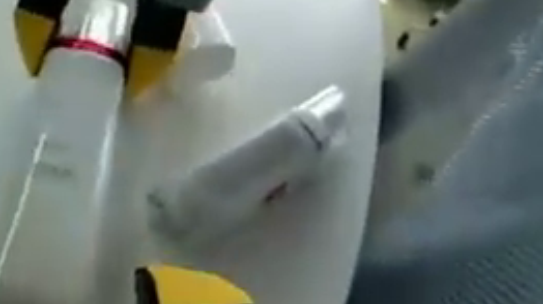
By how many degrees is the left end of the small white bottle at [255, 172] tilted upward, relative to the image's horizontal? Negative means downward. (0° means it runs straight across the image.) -36
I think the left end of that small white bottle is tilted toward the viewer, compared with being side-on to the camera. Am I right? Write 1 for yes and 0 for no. 1
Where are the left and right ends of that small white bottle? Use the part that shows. [158, 237] and [346, 99]
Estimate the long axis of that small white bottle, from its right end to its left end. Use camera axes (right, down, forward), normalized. [-0.66, 0.46, -0.59]
